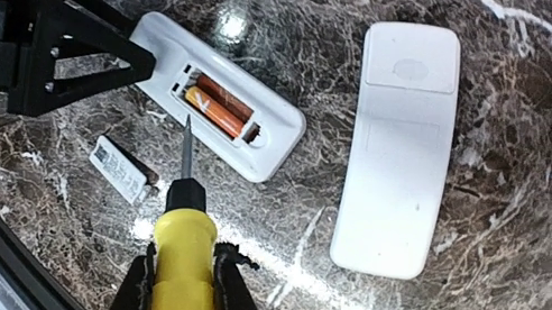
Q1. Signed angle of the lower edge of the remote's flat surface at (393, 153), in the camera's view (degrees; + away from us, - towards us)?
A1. 3

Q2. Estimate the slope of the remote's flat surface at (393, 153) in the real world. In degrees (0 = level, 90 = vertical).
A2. 1 deg.

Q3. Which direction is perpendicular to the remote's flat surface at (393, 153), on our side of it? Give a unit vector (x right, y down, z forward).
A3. (-0.28, 0.05, -0.96)

